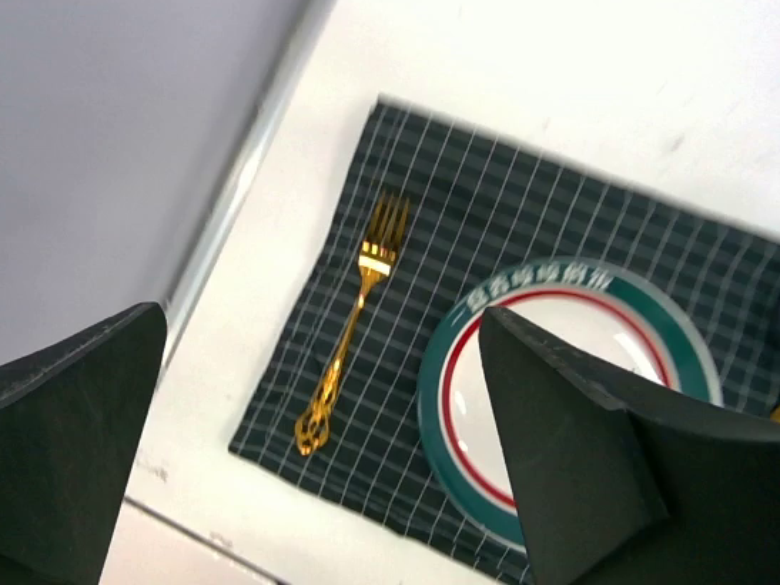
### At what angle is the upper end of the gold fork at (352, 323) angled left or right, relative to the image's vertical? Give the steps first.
Ends: upper (400, 197); lower (303, 455)
Result: Right by 21°

